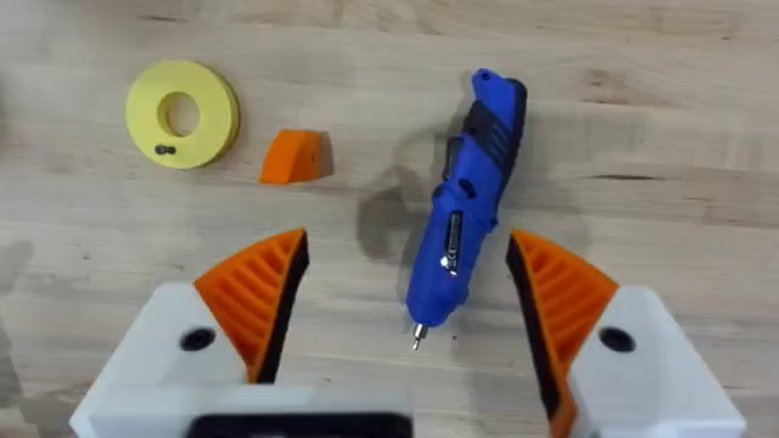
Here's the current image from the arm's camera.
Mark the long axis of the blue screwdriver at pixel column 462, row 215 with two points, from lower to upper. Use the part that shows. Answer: column 415, row 350 and column 511, row 76
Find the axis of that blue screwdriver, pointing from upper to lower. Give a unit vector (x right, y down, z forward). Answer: [-0.31, 0.94, 0.11]
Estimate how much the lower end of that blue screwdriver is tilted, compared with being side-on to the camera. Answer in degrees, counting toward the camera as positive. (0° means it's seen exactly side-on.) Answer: -3
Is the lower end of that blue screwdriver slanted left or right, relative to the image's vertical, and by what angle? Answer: left by 19°
